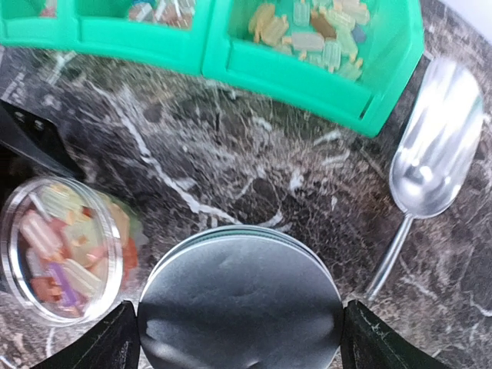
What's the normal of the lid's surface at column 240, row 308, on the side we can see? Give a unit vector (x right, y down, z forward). (0.02, -0.10, -0.99)
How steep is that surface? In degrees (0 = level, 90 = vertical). 3°
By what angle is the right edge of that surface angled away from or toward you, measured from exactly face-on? 0°
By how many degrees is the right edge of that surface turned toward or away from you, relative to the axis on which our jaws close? 0°
